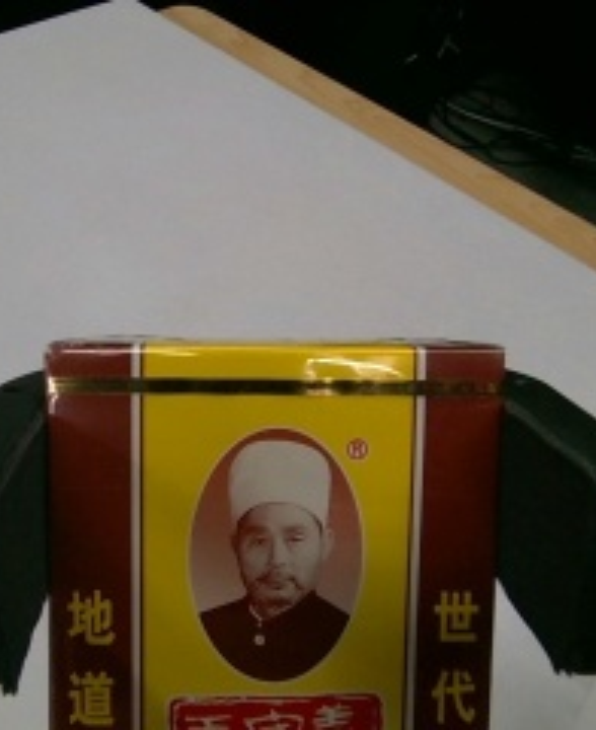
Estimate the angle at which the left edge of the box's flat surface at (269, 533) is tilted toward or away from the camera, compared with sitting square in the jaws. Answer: 1 degree toward the camera
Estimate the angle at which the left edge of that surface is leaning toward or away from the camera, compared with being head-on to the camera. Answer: 6 degrees toward the camera
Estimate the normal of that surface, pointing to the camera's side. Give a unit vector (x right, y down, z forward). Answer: x=0.15, y=0.04, z=-0.99
